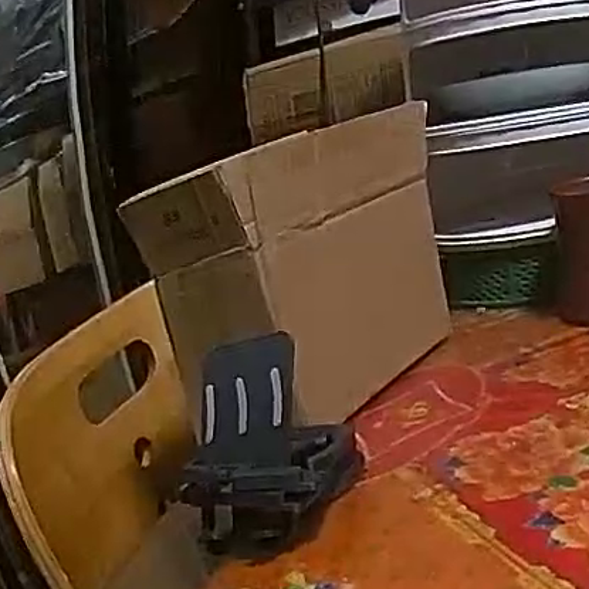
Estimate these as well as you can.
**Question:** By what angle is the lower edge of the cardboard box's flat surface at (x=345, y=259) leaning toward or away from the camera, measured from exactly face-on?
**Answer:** toward the camera by 7°

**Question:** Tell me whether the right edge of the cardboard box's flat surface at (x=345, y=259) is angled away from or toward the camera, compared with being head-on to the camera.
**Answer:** away from the camera

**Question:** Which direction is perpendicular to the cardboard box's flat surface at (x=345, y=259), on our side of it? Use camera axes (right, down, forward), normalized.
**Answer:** (0.74, -0.07, -0.67)

